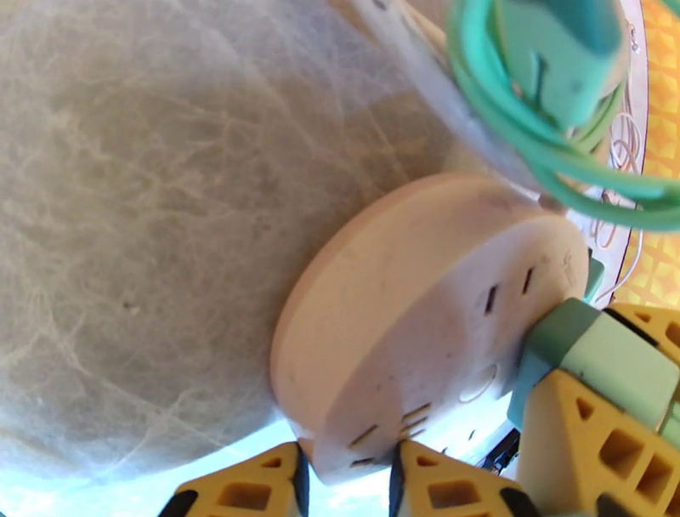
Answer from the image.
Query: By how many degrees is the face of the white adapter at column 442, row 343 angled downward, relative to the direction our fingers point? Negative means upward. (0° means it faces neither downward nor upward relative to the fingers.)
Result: 2
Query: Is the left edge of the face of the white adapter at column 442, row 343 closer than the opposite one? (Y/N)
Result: Y
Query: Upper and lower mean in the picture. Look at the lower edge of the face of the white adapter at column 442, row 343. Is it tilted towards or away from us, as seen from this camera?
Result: away
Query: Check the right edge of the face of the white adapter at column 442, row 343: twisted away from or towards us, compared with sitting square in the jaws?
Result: away
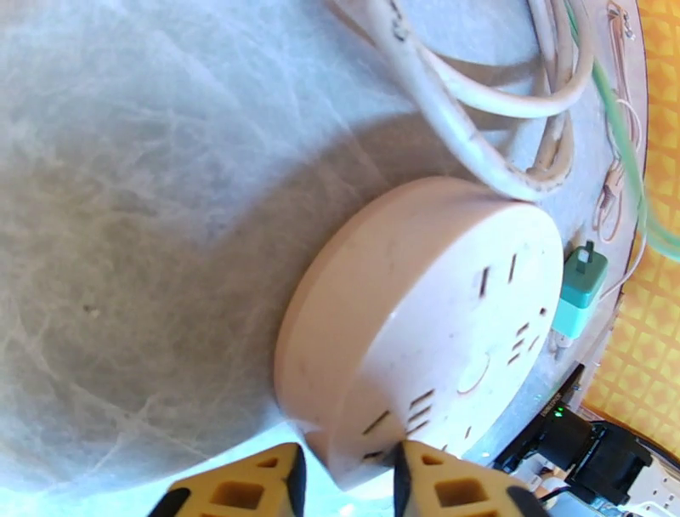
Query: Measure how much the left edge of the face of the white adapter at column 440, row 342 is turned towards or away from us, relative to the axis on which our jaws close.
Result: towards by 32 degrees
